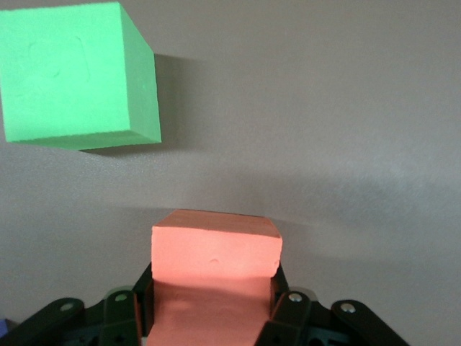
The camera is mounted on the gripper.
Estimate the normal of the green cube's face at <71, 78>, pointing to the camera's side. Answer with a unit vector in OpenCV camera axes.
x=0.00, y=0.01, z=-1.00
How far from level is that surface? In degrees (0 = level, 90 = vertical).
0 deg.
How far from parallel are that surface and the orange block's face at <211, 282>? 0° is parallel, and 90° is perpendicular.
5 deg.
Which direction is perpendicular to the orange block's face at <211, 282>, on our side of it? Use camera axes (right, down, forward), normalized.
x=0.02, y=0.10, z=-0.99
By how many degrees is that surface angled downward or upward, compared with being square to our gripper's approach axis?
1 deg downward.
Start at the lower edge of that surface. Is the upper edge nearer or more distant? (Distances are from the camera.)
Nearer.
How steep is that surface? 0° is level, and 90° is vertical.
5 deg.
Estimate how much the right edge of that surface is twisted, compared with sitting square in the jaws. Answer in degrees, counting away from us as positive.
2
